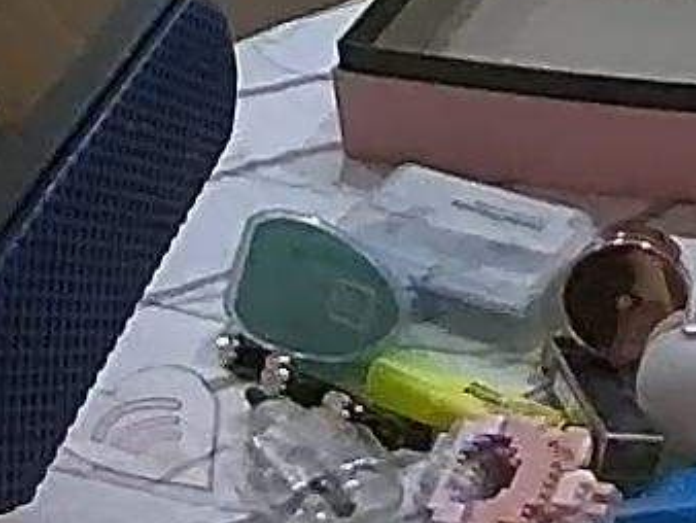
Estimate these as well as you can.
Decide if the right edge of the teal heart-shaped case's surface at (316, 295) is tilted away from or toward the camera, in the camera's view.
toward the camera
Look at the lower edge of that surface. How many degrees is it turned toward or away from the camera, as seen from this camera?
0°
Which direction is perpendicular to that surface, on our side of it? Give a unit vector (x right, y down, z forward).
x=-0.38, y=-0.02, z=-0.93
